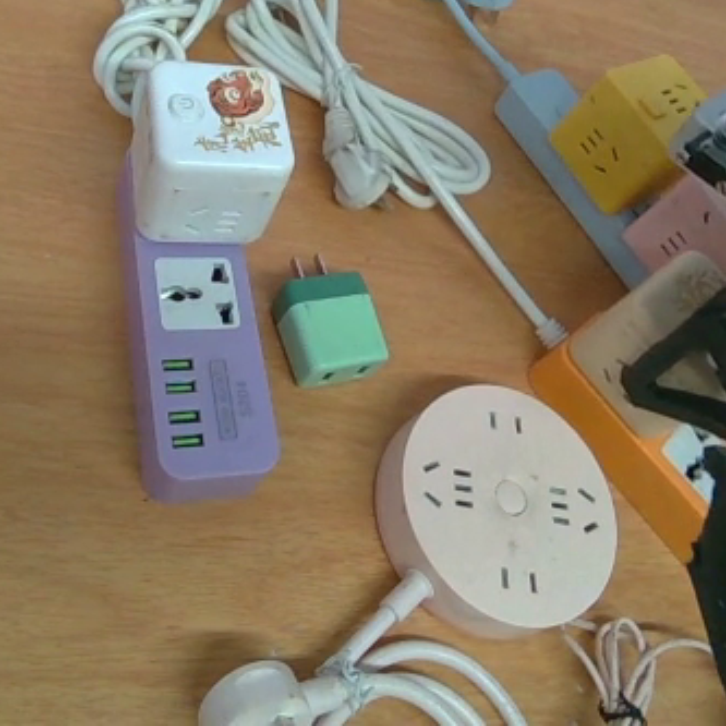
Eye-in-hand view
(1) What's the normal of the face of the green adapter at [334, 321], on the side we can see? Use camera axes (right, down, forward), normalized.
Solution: (0.39, -0.37, -0.85)
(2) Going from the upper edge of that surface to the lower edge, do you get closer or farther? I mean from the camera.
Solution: Closer
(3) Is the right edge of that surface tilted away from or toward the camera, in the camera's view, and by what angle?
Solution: 23° away
